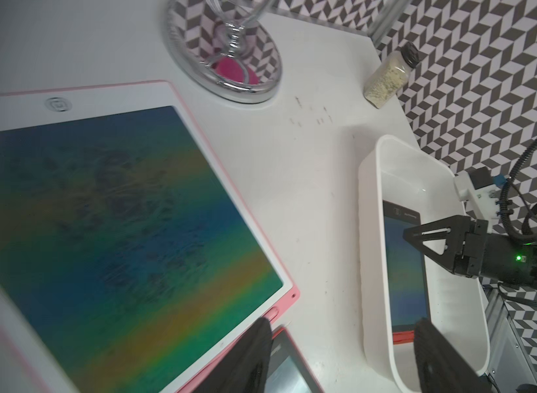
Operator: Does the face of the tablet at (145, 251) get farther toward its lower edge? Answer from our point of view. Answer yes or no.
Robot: no
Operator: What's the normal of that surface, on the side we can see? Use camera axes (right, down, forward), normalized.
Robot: x=0.35, y=-0.32, z=-0.88
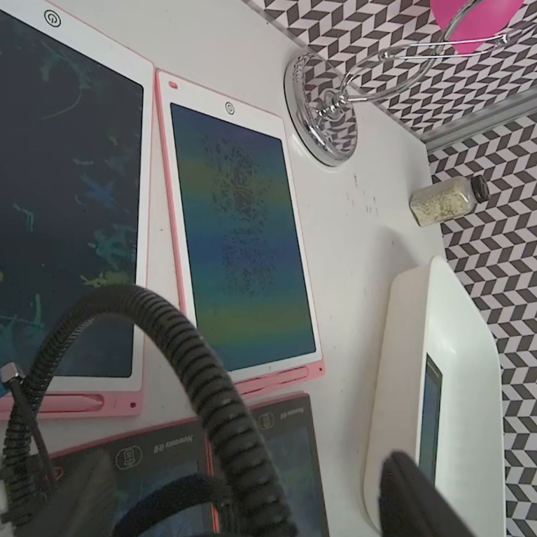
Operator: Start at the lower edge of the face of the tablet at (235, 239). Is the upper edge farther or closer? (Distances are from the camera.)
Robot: farther
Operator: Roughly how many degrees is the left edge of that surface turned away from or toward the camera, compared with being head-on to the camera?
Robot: toward by 48 deg
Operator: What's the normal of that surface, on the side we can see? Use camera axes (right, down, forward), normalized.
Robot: x=0.77, y=-0.19, z=-0.61
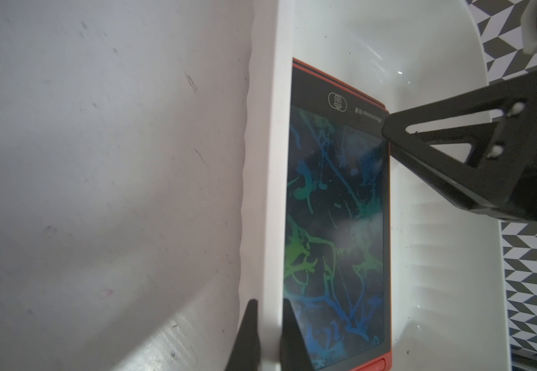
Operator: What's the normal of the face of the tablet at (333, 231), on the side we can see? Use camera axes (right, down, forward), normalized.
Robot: x=0.47, y=-0.06, z=-0.88
